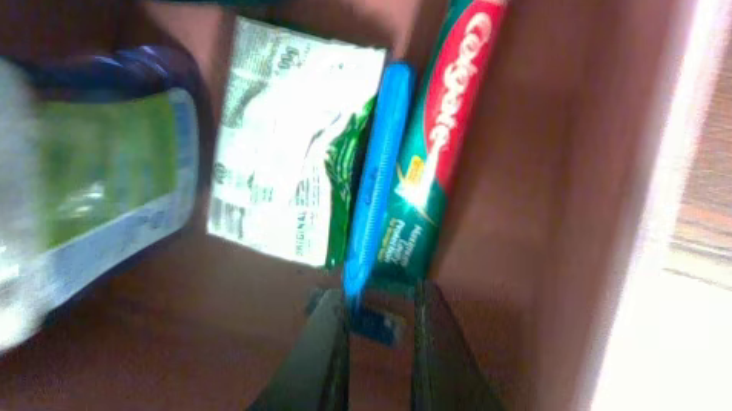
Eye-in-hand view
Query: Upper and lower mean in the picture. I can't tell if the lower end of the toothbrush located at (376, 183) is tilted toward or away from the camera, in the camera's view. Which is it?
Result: away from the camera
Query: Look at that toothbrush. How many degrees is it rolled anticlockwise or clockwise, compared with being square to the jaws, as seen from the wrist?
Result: 11° clockwise
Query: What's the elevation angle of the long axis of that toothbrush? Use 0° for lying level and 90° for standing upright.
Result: 2°
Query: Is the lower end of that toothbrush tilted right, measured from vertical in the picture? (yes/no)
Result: no
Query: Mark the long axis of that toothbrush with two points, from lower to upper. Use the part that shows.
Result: (350, 308) and (401, 63)
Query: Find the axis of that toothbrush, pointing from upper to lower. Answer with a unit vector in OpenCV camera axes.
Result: [-0.19, 0.92, 0.35]
